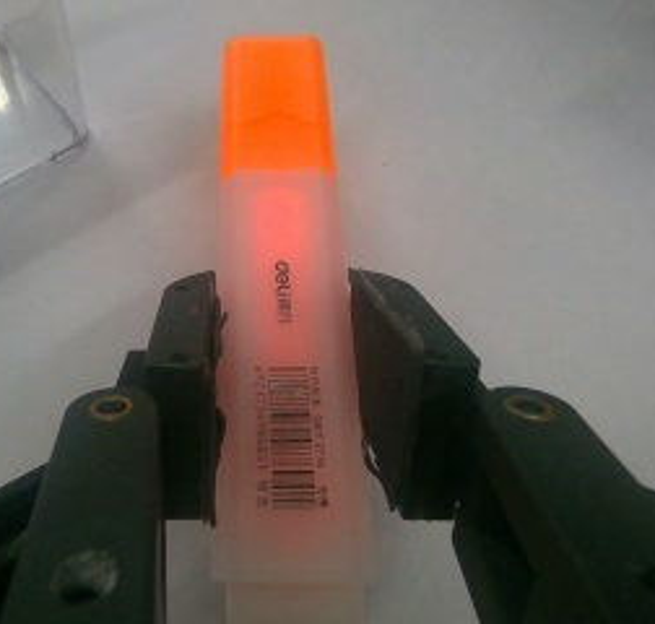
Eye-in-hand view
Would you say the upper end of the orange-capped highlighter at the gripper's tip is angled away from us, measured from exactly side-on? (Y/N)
Y

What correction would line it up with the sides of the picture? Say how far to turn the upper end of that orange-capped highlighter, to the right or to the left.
Turn it 3 degrees right

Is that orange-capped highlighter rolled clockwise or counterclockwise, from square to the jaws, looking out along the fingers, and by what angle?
1 degree CCW

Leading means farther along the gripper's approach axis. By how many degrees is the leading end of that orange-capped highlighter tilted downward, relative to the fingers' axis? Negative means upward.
-51

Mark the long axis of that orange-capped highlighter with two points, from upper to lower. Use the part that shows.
269,35 and 300,623

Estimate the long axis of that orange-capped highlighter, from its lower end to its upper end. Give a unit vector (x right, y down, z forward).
[-0.08, -0.93, 0.36]

